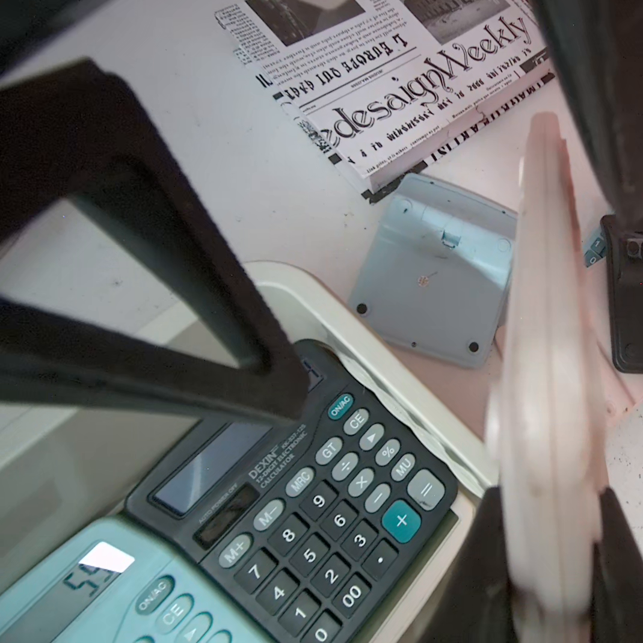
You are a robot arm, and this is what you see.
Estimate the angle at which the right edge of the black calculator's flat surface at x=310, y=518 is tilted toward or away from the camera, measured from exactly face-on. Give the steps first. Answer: Normal (right, down, forward): x=-0.19, y=-0.20, z=-0.96
Result: 11 deg toward the camera
